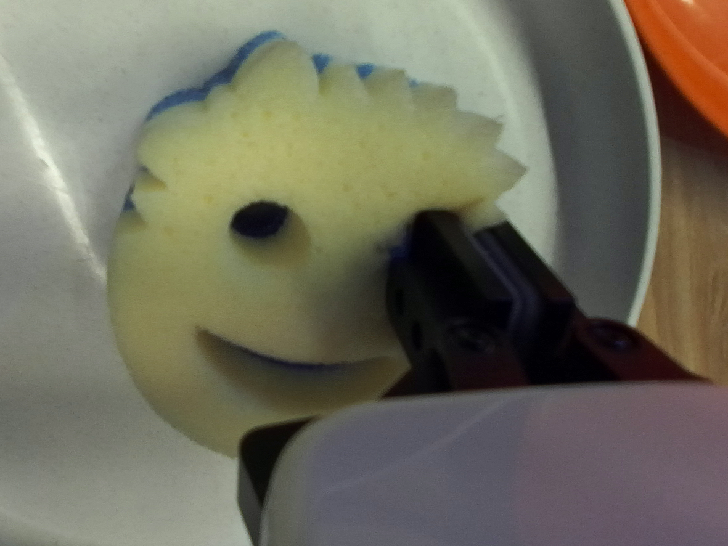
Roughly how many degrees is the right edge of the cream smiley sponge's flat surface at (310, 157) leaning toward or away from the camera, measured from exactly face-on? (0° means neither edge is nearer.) Away from the camera by 7 degrees.
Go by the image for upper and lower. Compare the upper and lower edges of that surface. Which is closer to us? The upper edge.
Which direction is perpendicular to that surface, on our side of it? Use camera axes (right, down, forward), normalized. [0.19, 0.42, -0.89]
